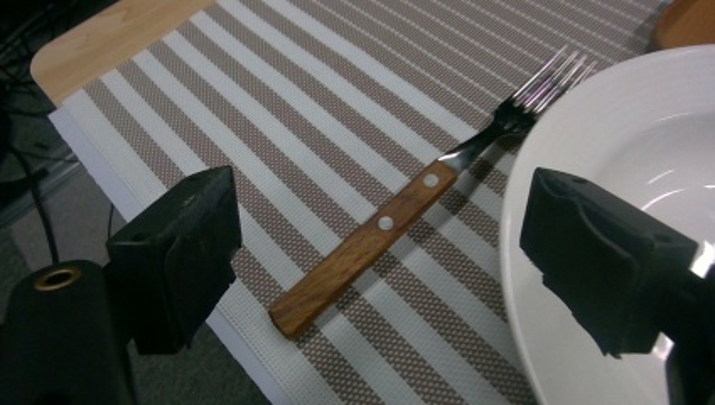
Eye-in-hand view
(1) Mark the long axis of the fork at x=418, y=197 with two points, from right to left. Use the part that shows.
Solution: x=582, y=51 and x=275, y=324
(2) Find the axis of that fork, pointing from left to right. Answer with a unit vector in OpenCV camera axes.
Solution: x=0.74, y=-0.62, z=0.28
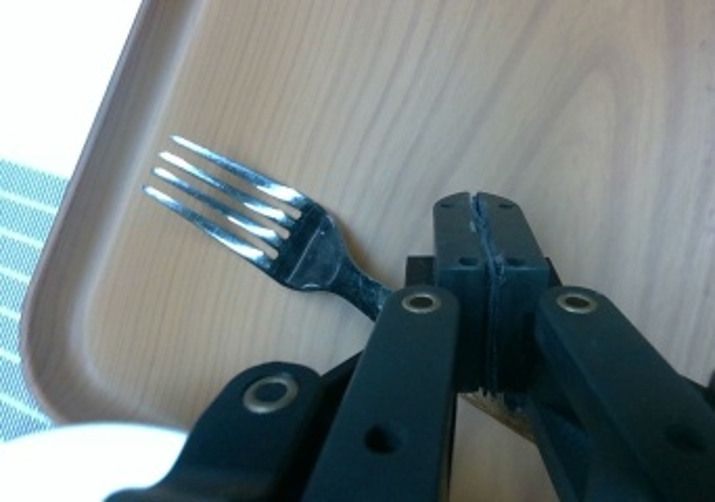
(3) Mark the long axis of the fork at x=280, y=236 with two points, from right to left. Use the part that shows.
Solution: x=385, y=304 and x=157, y=155
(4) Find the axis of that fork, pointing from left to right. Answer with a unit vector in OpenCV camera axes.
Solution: x=0.75, y=0.47, z=-0.46
